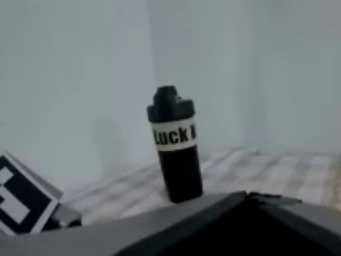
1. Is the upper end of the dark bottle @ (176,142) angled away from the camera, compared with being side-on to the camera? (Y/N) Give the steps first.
Ends: upper (167,86); lower (187,201)
Axis, lower to upper (right, down, forward): x=-0.17, y=-0.96, z=-0.25
Result: N
